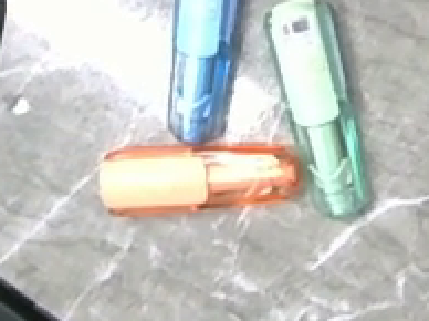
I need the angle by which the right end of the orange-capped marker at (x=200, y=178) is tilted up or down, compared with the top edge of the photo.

up by 5 degrees

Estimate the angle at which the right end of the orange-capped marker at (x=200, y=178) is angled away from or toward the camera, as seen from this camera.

toward the camera by 20 degrees

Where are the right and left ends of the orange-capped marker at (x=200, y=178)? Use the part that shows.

(x=299, y=170) and (x=100, y=186)

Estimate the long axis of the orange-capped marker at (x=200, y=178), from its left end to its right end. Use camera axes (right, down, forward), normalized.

x=0.95, y=-0.07, z=-0.32

